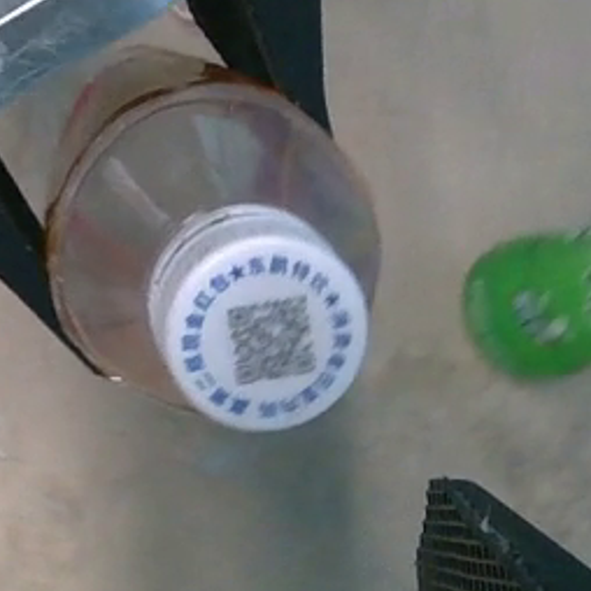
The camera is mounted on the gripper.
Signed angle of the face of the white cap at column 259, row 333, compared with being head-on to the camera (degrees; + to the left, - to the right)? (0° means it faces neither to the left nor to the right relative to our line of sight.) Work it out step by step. Normal (right, down, forward): x=0.24, y=0.30, z=-0.92
Result: -12
